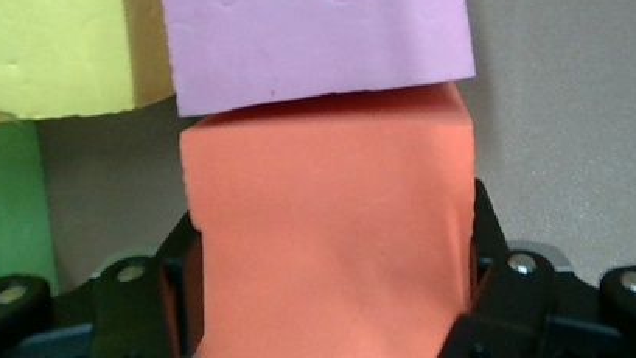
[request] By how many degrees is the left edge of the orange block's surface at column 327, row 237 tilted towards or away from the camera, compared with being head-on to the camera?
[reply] away by 7°
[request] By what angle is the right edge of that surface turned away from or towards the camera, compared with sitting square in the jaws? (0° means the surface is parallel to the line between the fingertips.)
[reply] towards by 2°
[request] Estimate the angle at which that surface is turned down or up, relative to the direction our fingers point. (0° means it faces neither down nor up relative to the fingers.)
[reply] up by 5°
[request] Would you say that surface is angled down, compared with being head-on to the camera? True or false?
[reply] true
